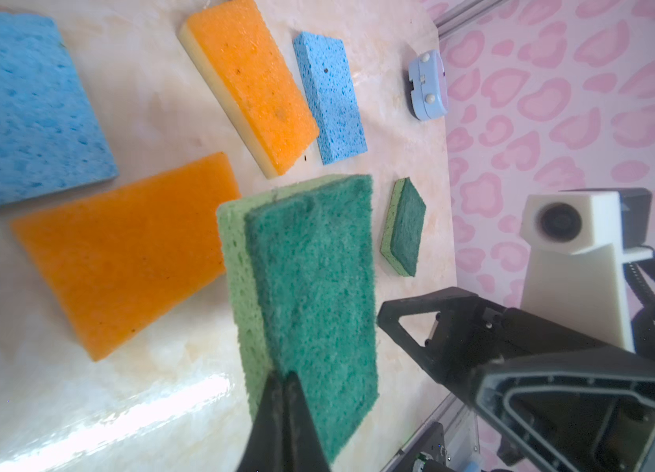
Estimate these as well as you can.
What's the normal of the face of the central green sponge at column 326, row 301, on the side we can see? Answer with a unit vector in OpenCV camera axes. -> x=0.82, y=0.09, z=-0.56
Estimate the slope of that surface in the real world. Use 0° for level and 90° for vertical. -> 11°
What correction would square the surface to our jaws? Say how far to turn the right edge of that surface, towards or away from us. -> turn it 45° towards us
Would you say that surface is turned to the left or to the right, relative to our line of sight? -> right
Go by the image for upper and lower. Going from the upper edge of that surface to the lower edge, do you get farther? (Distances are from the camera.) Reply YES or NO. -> YES
